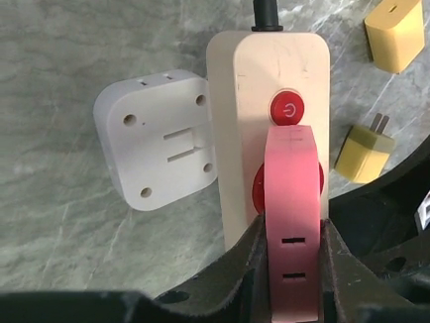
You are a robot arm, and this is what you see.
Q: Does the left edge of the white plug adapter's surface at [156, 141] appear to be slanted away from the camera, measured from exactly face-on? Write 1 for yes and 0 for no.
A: 0
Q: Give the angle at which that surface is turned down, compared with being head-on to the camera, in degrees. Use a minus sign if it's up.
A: 23
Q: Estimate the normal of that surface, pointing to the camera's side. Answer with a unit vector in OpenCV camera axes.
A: x=0.54, y=0.39, z=-0.74
